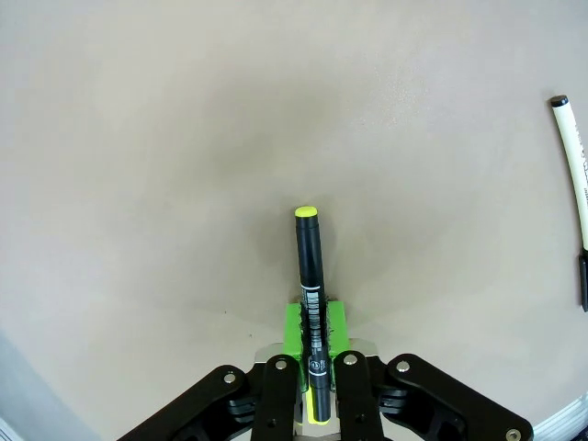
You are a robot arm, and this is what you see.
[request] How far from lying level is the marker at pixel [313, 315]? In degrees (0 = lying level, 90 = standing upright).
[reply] 13 degrees
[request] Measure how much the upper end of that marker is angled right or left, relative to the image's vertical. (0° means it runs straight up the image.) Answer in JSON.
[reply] {"direction": "left", "degrees": 4}
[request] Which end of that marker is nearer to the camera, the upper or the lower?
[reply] upper
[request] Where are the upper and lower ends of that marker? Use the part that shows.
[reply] [304, 206] and [321, 423]
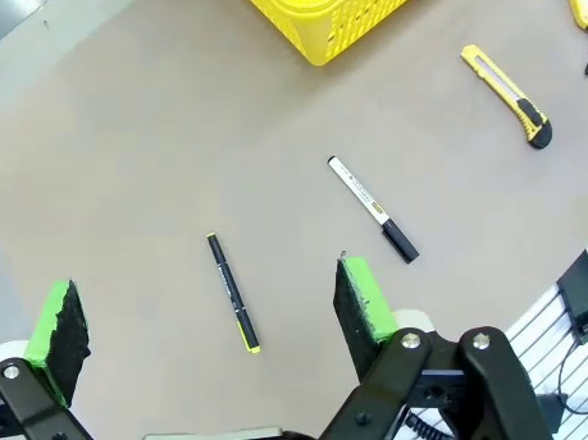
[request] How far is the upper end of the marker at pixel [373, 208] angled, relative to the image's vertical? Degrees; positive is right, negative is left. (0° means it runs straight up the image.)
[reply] -39
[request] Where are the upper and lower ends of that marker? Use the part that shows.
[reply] [331, 157] and [414, 259]
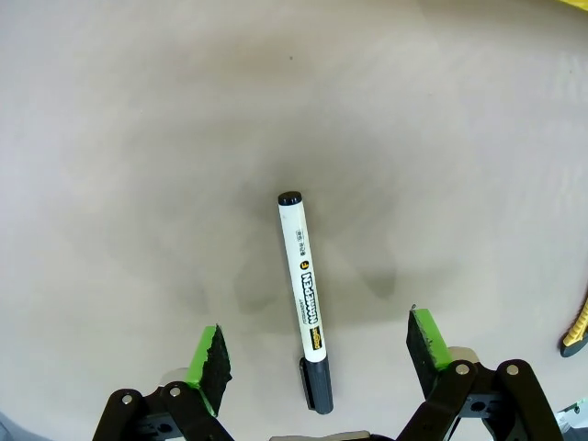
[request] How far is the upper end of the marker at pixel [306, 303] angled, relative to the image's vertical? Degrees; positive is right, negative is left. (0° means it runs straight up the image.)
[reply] -9
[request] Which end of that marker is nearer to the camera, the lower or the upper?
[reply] upper
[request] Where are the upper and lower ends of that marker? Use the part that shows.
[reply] [288, 191] and [323, 414]
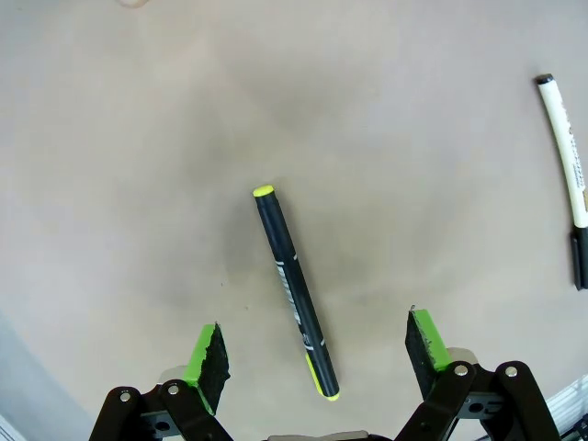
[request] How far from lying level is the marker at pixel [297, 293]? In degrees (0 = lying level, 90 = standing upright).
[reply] 1 degree
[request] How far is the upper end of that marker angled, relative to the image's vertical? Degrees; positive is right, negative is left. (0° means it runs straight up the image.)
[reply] -18
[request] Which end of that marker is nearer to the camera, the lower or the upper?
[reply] upper
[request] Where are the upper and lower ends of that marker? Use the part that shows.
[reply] [263, 186] and [333, 400]
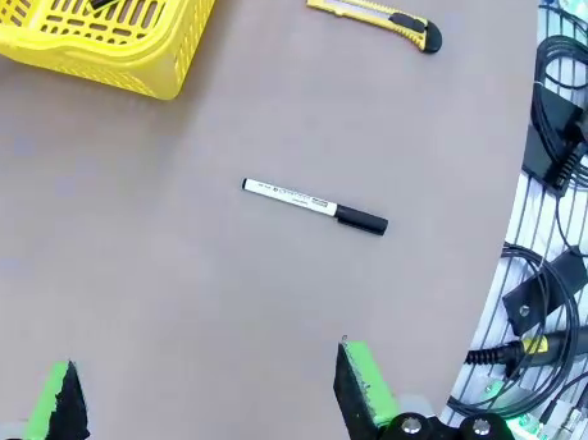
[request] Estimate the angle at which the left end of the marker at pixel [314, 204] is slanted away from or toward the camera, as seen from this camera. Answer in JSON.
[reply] {"direction": "toward", "degrees": 2}
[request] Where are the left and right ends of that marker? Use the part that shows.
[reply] [242, 182] and [386, 228]
